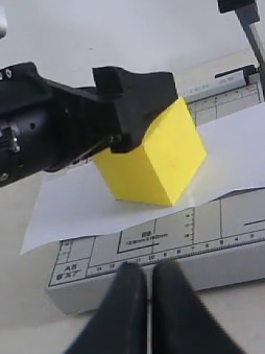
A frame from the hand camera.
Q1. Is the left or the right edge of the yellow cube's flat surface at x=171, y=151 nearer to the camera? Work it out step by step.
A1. Normal (right, down, forward): [0.75, 0.09, -0.65]
Result: the left edge

